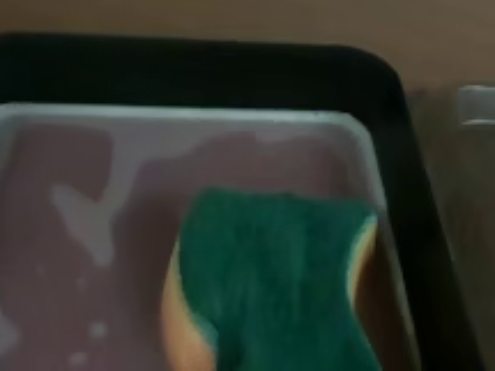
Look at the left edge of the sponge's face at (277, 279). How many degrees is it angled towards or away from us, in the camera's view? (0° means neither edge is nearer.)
8° towards.

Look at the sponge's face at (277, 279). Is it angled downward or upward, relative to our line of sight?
Up.

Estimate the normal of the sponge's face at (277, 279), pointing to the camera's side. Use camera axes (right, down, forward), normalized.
x=0.09, y=-0.65, z=-0.75

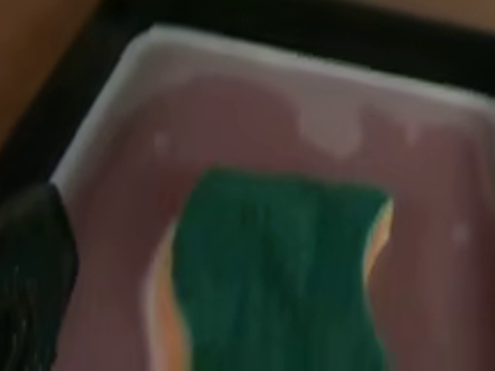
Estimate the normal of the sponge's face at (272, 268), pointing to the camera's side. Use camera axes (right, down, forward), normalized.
x=0.04, y=-0.56, z=-0.82

